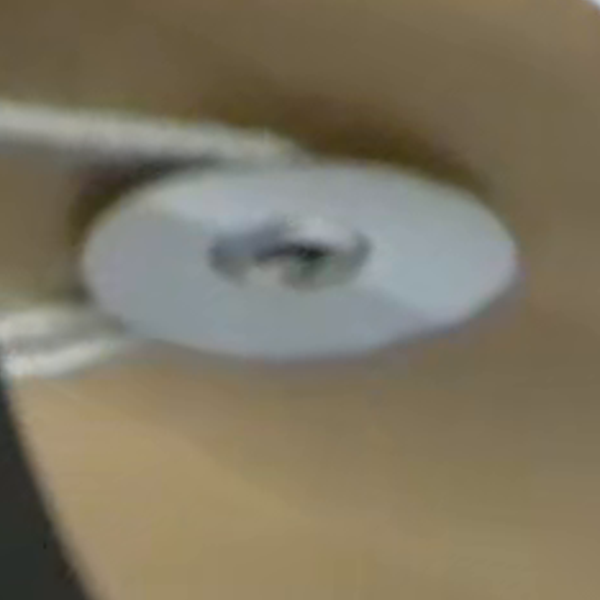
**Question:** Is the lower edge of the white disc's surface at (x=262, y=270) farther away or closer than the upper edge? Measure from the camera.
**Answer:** farther away

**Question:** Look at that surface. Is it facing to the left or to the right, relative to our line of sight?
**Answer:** to the right

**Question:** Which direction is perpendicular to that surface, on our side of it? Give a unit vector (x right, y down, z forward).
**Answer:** (0.11, 0.94, -0.33)

